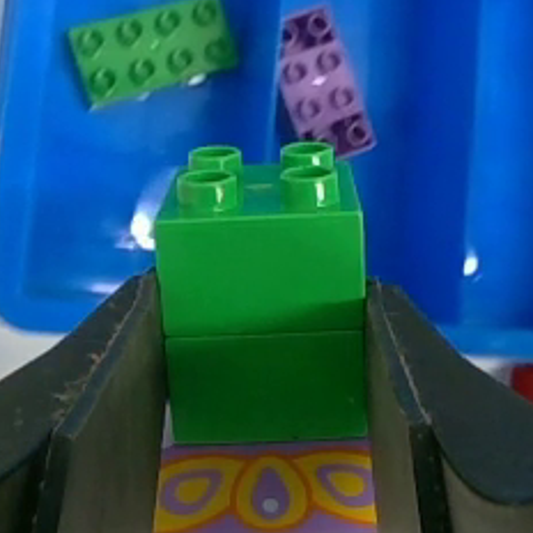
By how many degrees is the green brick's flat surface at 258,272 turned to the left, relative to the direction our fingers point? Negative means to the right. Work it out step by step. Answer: Normal (right, down, forward): (0.00, 0.35, -0.94)
Fingers: (0.02, -0.82, 0.57)
Result: -3
